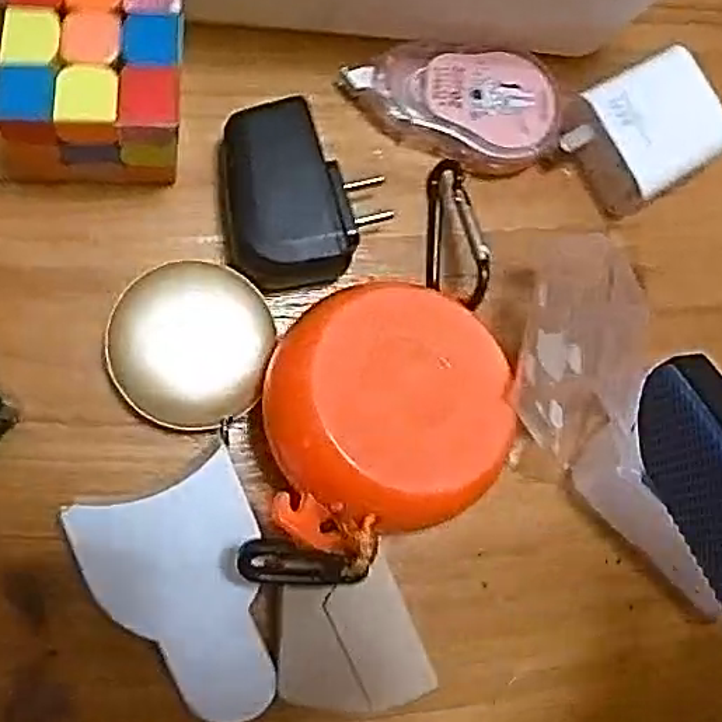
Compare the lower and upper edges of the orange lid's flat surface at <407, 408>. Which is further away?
upper
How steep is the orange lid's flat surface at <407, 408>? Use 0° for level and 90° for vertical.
9°
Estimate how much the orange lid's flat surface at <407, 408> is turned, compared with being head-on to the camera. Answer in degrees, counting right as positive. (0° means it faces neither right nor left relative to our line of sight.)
20
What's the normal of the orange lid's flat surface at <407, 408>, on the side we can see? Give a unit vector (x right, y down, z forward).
x=0.29, y=-0.25, z=-0.93
